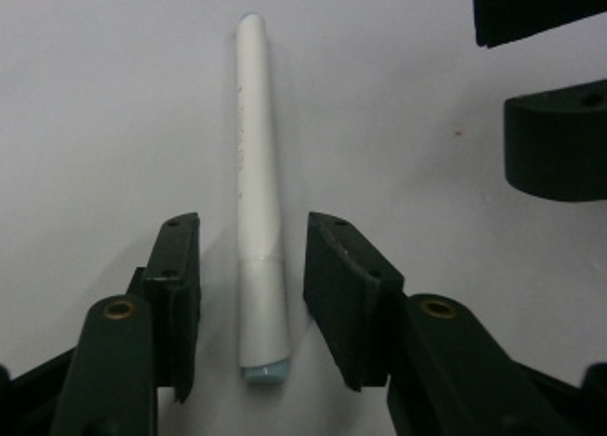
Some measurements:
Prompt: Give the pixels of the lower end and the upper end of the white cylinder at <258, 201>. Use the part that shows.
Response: <265, 382> and <250, 15>

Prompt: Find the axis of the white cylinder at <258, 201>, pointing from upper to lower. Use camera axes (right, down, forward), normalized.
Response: [0.09, 0.84, -0.54]

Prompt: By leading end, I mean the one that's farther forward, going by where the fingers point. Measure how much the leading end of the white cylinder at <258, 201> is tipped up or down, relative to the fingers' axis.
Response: Up by 40°.

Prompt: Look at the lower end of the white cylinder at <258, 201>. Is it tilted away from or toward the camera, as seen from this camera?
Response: Toward the camera.

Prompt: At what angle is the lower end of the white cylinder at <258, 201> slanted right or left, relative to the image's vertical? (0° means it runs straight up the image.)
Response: Right by 2°.

